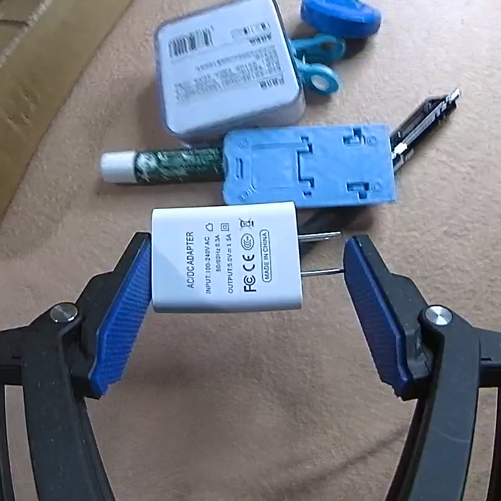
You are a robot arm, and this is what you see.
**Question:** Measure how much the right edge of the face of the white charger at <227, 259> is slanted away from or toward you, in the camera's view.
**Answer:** toward me by 8 degrees

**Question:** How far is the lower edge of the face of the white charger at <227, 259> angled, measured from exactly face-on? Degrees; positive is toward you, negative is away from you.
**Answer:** 7

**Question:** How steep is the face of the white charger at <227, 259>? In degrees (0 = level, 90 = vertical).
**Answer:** 3 degrees

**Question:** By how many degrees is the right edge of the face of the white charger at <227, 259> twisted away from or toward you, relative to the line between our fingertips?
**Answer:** toward me by 5 degrees

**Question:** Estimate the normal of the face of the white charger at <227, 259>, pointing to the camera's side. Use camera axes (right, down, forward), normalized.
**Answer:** (-0.07, -0.15, -0.99)

